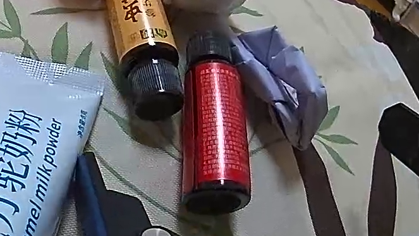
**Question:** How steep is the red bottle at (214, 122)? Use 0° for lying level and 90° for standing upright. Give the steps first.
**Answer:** Ends: upper (206, 31); lower (216, 214)
Axis, lower to upper (right, down, forward): x=-0.05, y=-0.84, z=0.54
Up: x=0.40, y=-0.52, z=-0.76
Result: 0°.

